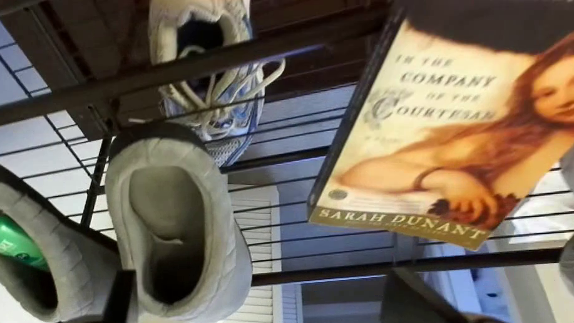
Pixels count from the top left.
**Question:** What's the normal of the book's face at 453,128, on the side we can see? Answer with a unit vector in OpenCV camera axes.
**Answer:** [0.03, 0.68, -0.73]

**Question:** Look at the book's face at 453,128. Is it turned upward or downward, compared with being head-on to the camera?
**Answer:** down

